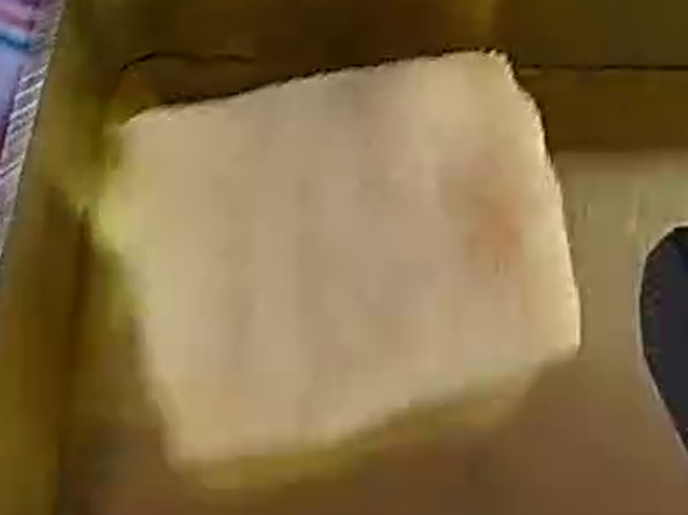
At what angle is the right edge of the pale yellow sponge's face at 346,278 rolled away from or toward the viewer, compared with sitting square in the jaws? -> 6° away
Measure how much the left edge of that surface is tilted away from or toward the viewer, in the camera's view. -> 10° toward
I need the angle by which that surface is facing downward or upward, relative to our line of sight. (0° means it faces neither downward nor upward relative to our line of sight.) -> 14° up
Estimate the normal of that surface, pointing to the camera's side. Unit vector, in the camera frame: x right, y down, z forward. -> [0.16, -0.25, -0.95]
